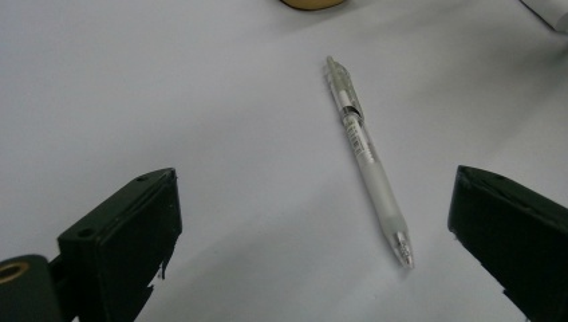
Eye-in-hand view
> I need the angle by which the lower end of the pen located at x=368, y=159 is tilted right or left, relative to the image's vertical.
right by 20°
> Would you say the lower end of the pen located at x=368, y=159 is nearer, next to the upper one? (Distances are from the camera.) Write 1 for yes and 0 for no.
1
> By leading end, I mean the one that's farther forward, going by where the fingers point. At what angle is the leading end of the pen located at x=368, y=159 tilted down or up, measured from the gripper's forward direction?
up by 42°
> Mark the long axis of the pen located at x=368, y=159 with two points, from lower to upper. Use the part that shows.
x=407, y=269 and x=331, y=56
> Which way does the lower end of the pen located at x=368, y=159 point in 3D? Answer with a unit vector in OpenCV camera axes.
(0.16, 0.85, -0.50)
